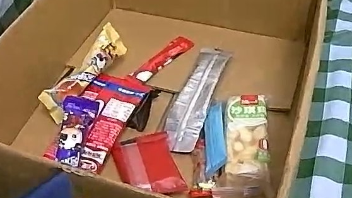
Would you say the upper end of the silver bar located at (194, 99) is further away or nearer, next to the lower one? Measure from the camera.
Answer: further away
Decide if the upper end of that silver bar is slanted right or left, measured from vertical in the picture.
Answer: right
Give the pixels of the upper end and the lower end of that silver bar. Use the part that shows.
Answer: (216, 47) and (173, 151)
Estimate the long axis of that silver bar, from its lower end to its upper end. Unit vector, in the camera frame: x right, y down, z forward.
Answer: [0.31, -0.67, 0.68]
